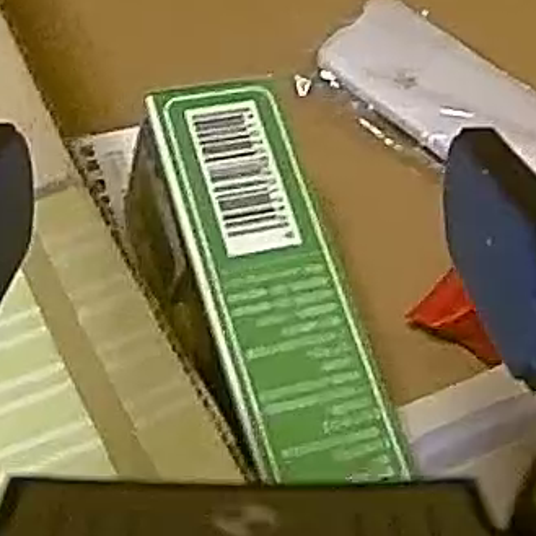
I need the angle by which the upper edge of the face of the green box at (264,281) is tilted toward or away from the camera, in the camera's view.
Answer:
26 deg away
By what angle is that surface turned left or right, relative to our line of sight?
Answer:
9 deg right
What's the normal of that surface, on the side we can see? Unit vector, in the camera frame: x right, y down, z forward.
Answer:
[0.14, -0.45, -0.88]
